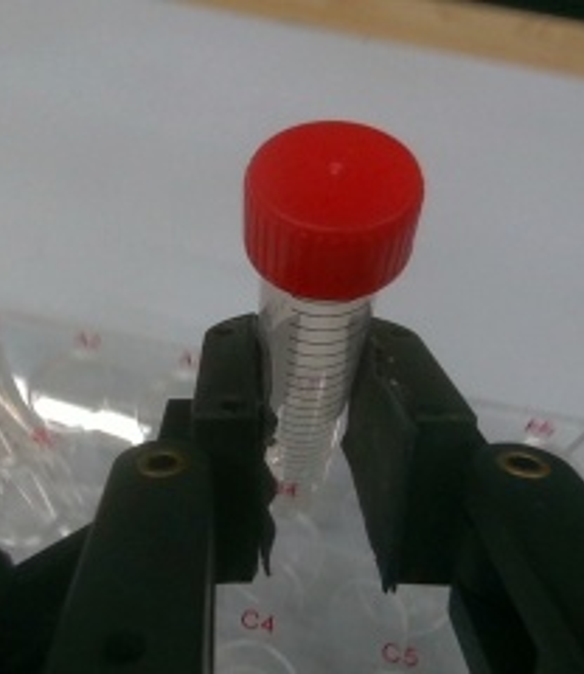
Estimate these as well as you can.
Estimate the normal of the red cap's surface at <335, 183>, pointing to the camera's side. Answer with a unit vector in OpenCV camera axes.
[0.03, -0.60, -0.80]
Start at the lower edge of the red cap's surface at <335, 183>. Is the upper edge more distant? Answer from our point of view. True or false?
True
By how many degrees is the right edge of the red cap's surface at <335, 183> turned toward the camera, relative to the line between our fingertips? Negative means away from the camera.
2
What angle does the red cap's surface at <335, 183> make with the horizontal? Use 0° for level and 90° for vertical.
4 degrees
